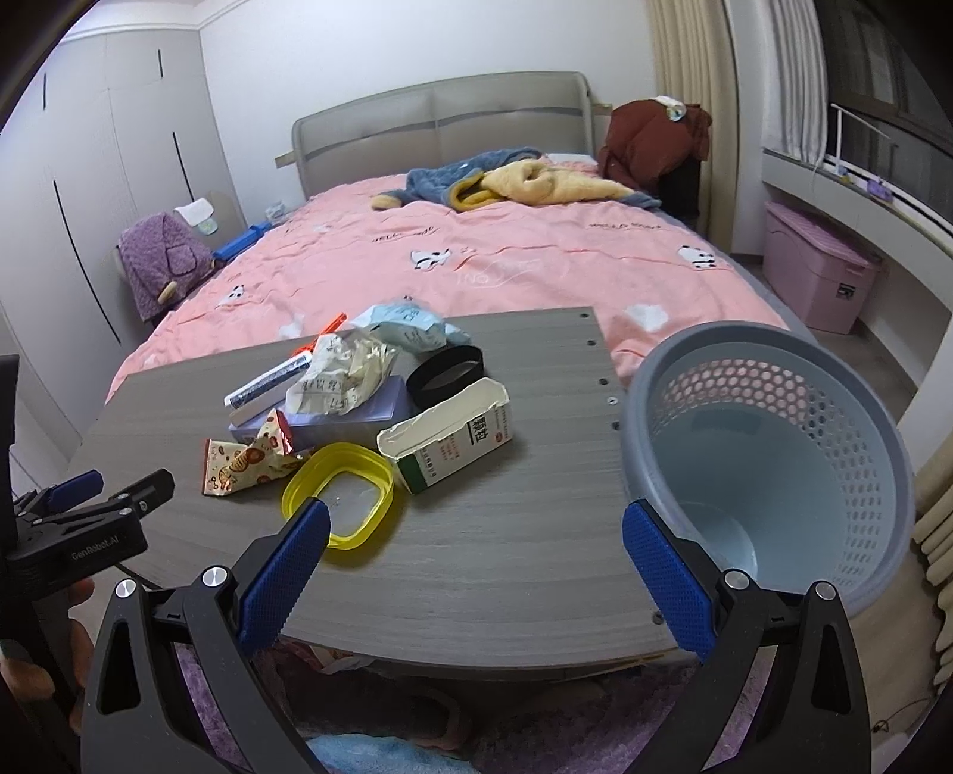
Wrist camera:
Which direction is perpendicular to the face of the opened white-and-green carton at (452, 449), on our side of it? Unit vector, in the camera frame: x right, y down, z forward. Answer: x=0.51, y=0.48, z=-0.71
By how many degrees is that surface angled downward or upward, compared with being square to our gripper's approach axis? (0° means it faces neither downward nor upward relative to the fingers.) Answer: Downward by 21°.
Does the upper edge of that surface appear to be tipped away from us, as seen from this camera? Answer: No.
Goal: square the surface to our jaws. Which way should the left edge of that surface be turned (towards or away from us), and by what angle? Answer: Turn it away from us by 31°.
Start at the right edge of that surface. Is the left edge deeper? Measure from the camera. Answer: No.
